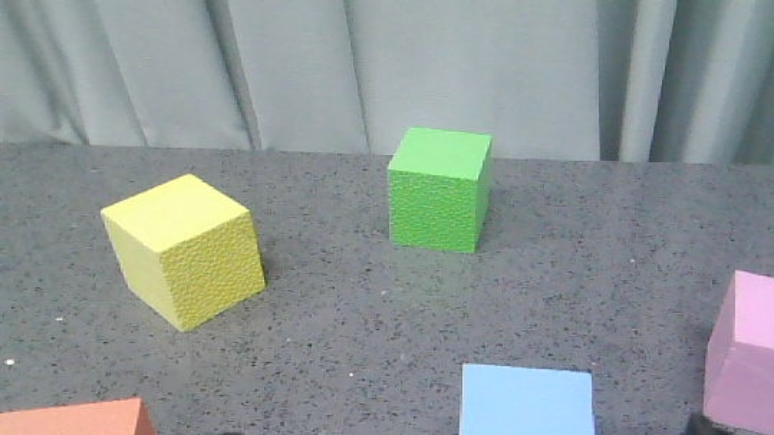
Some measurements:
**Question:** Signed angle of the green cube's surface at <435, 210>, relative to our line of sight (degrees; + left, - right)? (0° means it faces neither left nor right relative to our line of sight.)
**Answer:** 14

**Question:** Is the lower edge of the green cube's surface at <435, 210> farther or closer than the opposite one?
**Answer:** Farther.

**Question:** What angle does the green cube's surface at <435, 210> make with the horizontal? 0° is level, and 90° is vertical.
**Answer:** 89 deg.

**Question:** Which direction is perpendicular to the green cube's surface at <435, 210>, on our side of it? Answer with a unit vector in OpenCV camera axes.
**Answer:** [-0.25, 0.55, -0.79]

